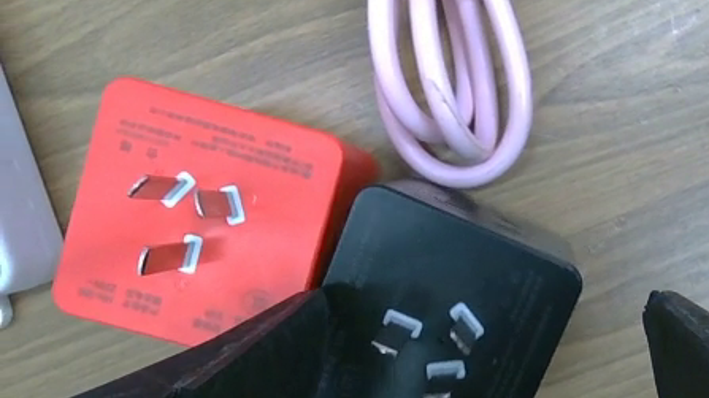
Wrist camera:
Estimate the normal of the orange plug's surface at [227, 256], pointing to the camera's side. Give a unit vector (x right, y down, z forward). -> (-0.23, 0.00, -0.97)
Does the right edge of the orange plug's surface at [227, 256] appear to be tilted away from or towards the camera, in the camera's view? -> Towards
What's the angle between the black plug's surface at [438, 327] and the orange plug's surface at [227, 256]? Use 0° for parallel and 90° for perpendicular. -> 2°
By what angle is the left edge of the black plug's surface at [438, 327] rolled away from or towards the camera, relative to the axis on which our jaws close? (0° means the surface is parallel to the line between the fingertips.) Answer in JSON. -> {"direction": "none", "degrees": 0}
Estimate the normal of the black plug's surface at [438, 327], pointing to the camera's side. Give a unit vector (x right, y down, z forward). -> (-0.24, 0.03, -0.97)
